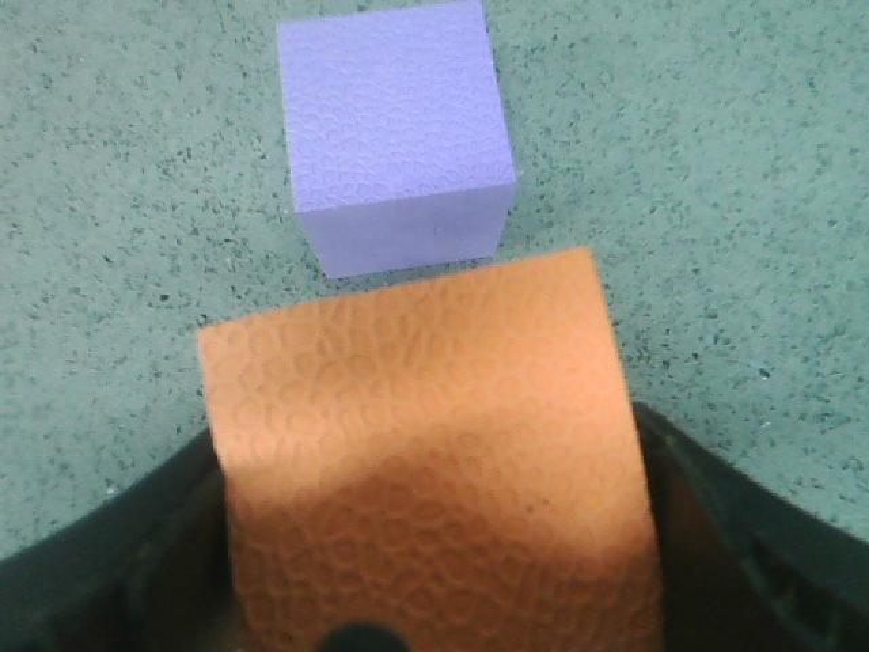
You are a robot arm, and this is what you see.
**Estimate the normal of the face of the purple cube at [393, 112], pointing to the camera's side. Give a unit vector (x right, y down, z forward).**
x=0.00, y=-0.25, z=-0.97

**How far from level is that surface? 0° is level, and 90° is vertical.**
1°.

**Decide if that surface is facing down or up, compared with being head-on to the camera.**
Up.

